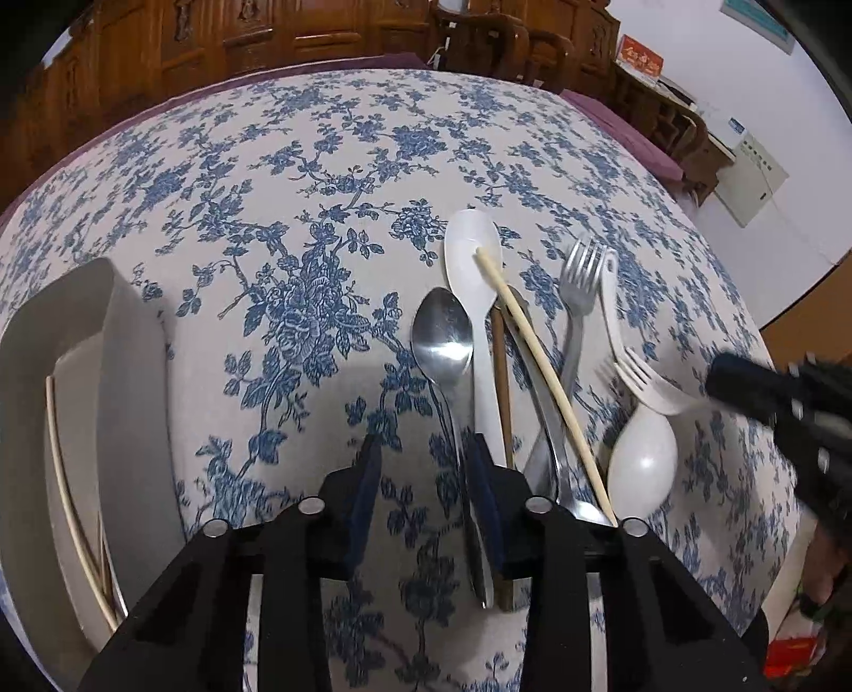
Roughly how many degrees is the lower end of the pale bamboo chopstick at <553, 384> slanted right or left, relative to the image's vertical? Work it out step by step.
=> Ends: lower <613, 526>; upper <478, 247>
Result: 26° right
